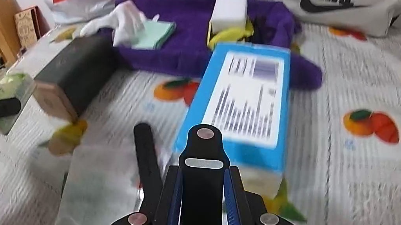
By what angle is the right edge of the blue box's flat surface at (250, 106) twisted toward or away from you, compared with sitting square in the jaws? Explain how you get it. Normal (right, down, forward): x=-0.10, y=-0.64, z=-0.76
Line between the fingertips: x=1.00, y=0.00, z=-0.01
Result: 5 degrees toward
